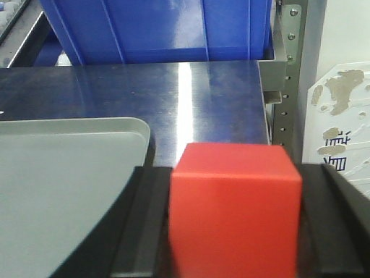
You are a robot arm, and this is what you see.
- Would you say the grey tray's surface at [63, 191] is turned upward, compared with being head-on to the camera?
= Yes.
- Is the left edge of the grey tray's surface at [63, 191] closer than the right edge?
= No.
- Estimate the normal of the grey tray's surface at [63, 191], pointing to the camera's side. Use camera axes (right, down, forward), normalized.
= x=-0.15, y=-0.66, z=-0.74
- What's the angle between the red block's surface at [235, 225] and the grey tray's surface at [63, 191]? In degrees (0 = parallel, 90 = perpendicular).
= 62°.
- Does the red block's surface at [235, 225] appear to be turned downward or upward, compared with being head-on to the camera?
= Downward.
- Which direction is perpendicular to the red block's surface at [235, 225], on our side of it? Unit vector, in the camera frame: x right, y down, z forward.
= x=-0.09, y=0.35, z=-0.93
